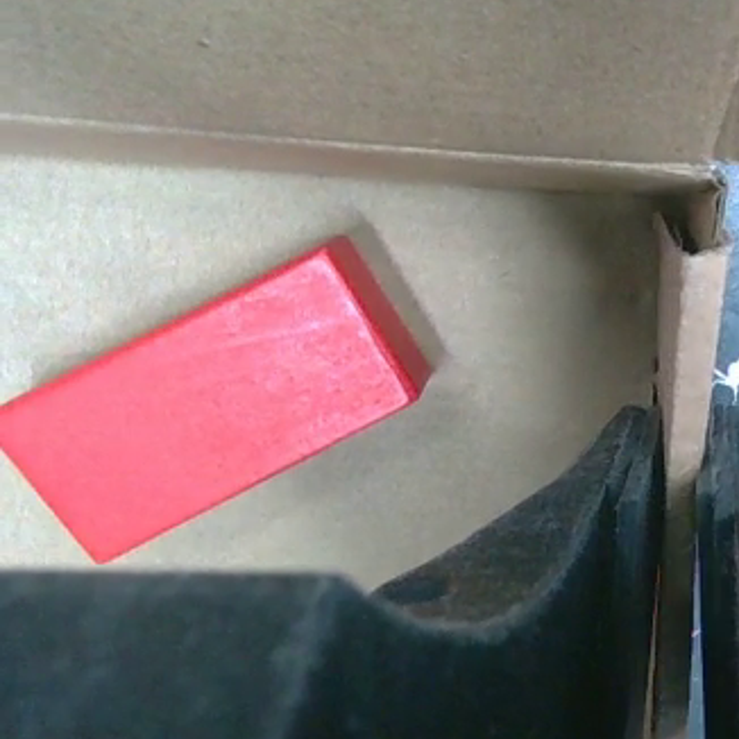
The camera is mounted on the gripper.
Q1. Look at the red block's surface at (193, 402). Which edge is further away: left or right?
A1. Left

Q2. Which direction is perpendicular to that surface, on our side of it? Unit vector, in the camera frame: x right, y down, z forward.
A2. x=-0.23, y=0.24, z=-0.94

